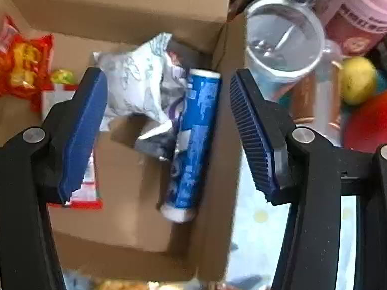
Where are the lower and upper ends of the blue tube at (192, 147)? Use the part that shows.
(176, 223) and (206, 69)
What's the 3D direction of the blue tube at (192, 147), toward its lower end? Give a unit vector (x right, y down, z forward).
[-0.17, 0.95, 0.27]
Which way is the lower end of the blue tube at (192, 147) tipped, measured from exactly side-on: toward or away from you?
Away.
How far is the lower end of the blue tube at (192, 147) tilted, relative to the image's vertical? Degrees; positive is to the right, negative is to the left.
-11
